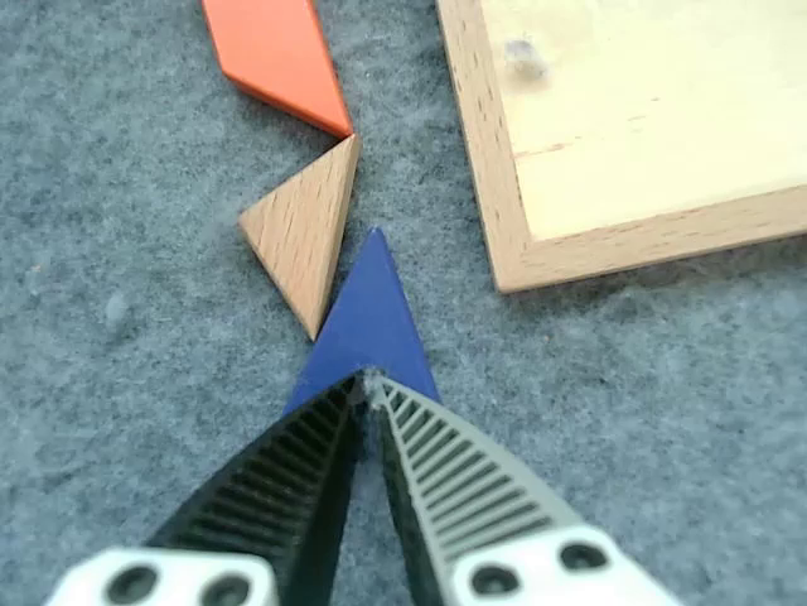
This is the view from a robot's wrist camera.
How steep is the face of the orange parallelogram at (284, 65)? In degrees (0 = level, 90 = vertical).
1 deg
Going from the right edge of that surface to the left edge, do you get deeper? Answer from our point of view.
Yes
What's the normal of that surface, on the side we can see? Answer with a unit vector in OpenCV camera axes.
(-0.13, -0.03, -0.99)
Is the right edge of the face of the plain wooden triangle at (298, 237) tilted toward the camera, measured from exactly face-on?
Yes
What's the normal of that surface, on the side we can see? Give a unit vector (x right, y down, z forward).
(-0.11, -0.05, -0.99)
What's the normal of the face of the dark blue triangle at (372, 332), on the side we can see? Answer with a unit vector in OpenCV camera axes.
(-0.11, -0.05, -0.99)
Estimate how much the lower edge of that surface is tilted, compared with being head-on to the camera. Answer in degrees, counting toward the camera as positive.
0
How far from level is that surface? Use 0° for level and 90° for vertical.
1 deg
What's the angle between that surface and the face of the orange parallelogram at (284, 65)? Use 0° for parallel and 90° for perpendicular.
1 deg
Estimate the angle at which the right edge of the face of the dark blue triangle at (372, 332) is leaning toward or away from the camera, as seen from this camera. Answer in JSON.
{"direction": "toward", "degrees": 9}
